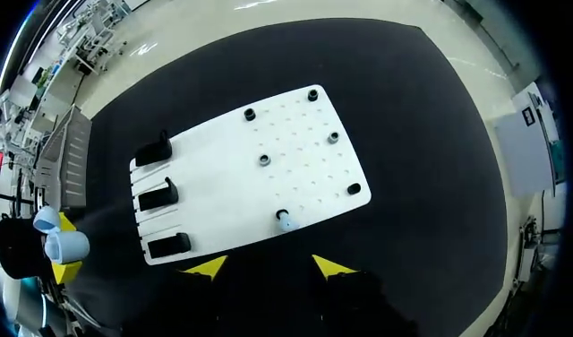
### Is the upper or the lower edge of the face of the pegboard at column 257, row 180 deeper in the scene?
The upper edge

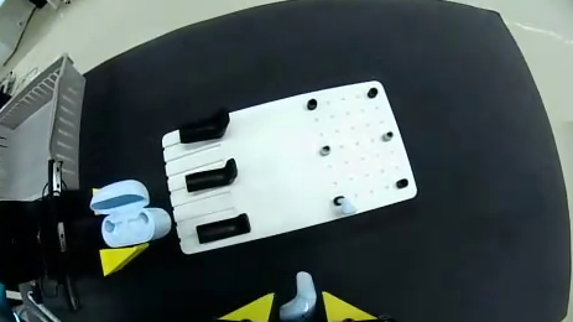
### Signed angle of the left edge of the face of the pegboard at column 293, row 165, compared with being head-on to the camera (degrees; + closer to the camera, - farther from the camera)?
-1

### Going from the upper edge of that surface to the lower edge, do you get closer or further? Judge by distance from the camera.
Closer

